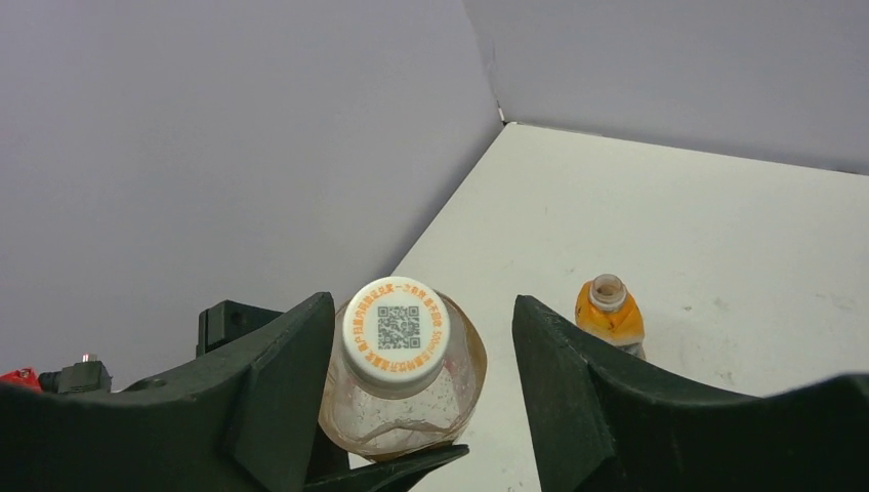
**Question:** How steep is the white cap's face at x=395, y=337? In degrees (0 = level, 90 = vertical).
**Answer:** 32°

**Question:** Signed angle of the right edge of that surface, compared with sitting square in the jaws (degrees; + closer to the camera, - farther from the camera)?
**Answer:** -9

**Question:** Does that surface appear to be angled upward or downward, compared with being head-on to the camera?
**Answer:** up

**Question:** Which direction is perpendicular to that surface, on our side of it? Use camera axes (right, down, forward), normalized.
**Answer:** (0.16, -0.52, -0.84)

